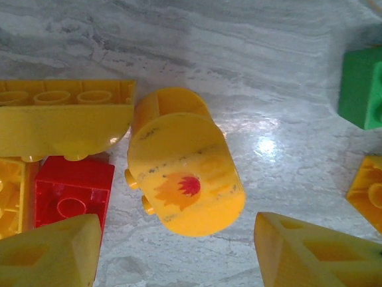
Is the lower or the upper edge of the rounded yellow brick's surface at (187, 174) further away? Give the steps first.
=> Normal (right, down, forward): x=0.12, y=0.50, z=-0.86
Result: lower
